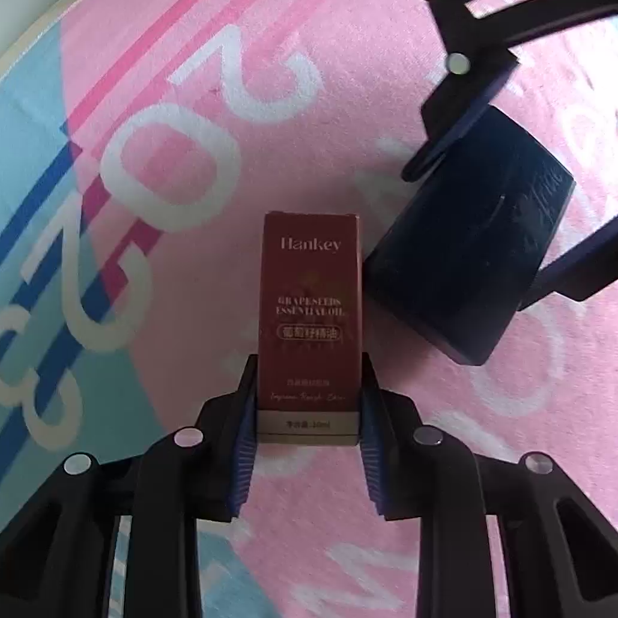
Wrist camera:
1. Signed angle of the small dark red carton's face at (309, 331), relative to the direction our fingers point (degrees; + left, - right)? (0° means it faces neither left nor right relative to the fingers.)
0
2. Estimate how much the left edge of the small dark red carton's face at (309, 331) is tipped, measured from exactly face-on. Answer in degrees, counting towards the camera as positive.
1
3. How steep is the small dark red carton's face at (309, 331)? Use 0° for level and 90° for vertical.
1°
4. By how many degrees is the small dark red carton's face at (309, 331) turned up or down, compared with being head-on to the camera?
4° up
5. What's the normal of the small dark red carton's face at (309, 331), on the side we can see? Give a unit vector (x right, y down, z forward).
x=0.02, y=-0.13, z=-0.99
